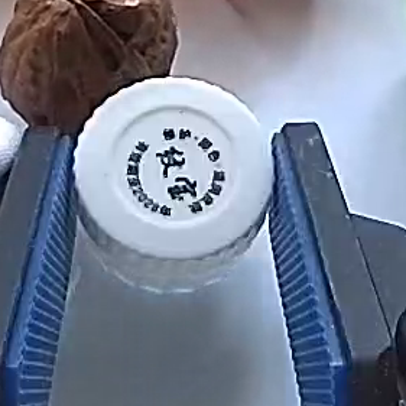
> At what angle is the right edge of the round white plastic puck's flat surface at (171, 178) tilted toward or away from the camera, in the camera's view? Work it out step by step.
Normal (right, down, forward): (0.06, -0.35, -0.94)
Result: 2 deg away from the camera
